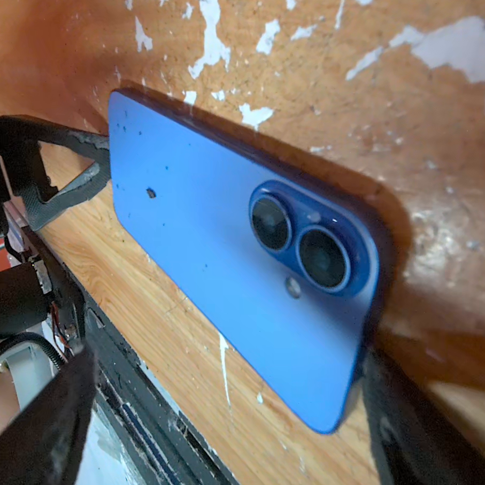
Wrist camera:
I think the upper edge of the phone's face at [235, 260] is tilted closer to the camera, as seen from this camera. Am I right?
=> Yep.
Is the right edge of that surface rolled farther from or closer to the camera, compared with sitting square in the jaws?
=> Closer.
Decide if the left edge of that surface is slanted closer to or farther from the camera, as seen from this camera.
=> Farther.
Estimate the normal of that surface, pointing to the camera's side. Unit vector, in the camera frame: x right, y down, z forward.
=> (-0.74, 0.31, -0.60)
